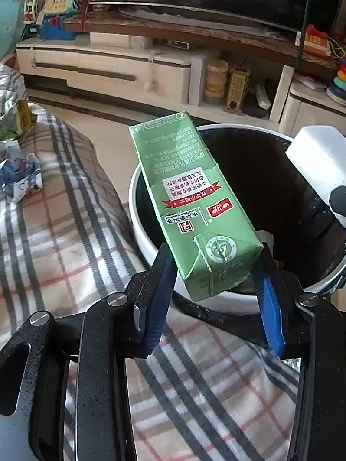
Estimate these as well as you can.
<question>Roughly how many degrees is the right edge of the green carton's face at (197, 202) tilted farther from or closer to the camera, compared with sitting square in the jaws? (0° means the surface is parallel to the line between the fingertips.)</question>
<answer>1° closer to the camera</answer>
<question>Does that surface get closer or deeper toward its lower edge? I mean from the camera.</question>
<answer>closer</answer>
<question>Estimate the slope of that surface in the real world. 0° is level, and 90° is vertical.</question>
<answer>12°</answer>
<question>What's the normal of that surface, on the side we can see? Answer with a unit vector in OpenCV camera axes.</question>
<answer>[-0.13, -0.39, -0.91]</answer>
